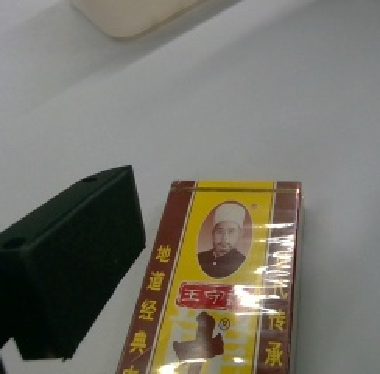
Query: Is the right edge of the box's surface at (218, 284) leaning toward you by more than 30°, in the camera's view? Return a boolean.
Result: false
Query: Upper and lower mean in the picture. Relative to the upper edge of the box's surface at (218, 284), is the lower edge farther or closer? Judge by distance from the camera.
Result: closer
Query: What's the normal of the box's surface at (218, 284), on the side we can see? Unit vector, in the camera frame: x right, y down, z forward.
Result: x=-0.31, y=-0.54, z=-0.78
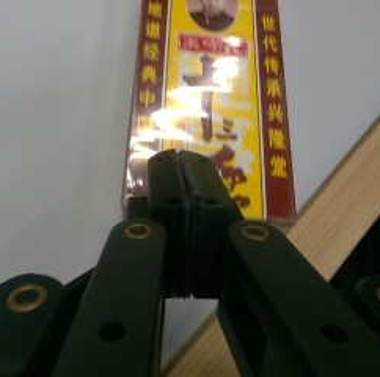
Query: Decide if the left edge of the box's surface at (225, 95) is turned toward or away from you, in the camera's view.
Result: toward me
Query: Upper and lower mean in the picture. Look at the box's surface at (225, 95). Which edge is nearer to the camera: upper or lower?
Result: the lower edge
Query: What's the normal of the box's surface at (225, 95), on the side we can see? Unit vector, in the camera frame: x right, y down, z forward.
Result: x=0.19, y=-0.31, z=-0.93
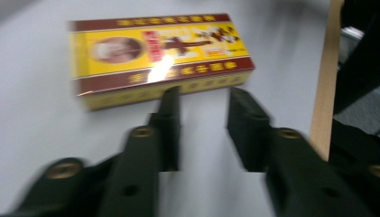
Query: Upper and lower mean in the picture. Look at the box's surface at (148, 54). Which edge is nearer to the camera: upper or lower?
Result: the lower edge
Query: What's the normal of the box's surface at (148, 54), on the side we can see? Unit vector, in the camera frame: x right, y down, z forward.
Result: x=0.19, y=-0.42, z=-0.89
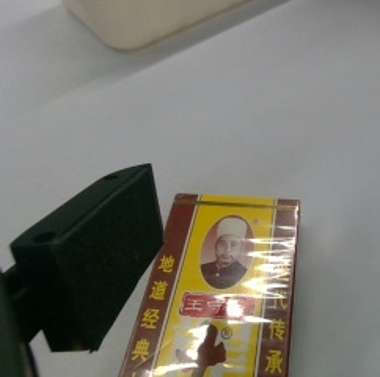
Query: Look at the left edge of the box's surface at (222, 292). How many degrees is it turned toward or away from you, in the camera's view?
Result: away from me by 10°
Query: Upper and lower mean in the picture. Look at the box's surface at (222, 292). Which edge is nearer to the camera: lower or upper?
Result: the lower edge
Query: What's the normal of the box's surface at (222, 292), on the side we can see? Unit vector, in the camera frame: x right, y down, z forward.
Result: x=-0.23, y=-0.58, z=-0.78
